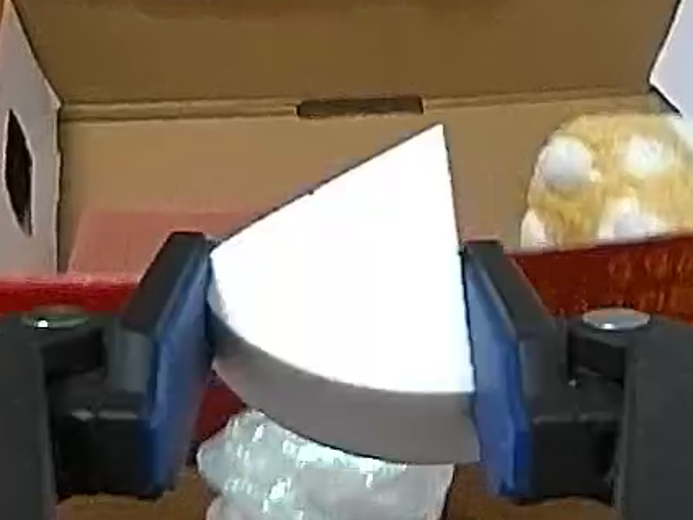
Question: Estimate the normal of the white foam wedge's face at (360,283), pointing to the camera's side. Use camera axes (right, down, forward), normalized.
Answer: [-0.06, -0.76, -0.65]

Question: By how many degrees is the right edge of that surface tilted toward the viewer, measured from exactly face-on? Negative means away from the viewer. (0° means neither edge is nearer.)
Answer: 5

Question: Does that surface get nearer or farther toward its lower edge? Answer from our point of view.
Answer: nearer

